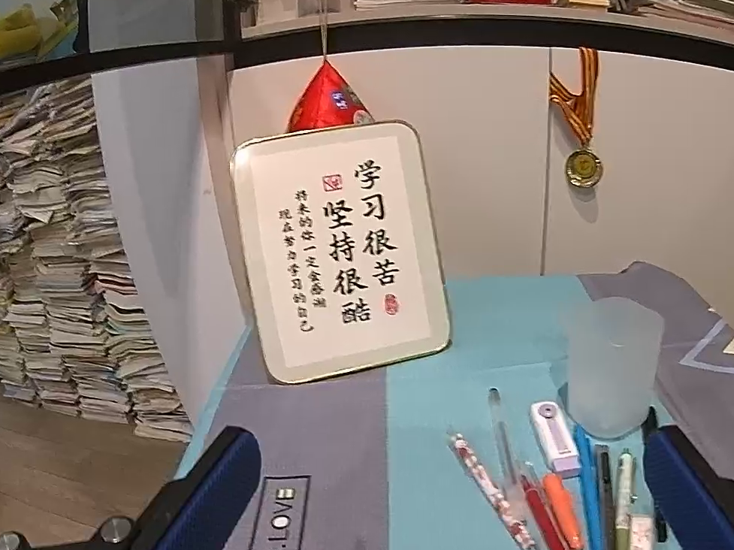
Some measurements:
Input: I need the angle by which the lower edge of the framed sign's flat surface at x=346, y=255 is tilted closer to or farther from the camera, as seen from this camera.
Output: 3 deg closer
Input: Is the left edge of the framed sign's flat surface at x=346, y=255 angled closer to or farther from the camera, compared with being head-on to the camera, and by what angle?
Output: 5 deg closer
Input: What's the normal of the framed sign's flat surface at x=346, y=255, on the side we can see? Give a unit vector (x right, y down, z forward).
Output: x=0.12, y=-0.01, z=-0.99
